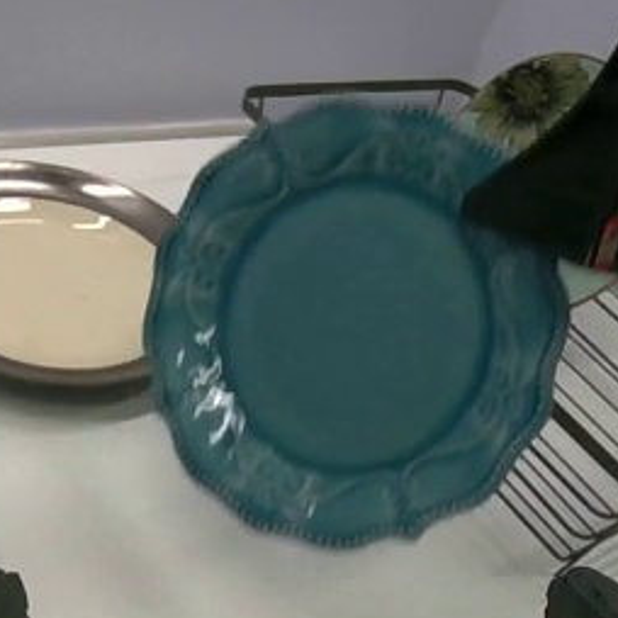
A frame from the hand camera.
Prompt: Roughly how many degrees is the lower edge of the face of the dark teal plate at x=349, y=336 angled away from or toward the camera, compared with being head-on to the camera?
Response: Toward by 3°.

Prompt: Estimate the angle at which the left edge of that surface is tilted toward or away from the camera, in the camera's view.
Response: Away by 10°.

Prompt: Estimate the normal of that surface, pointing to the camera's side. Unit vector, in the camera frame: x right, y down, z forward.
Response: (-0.21, -0.08, -0.97)

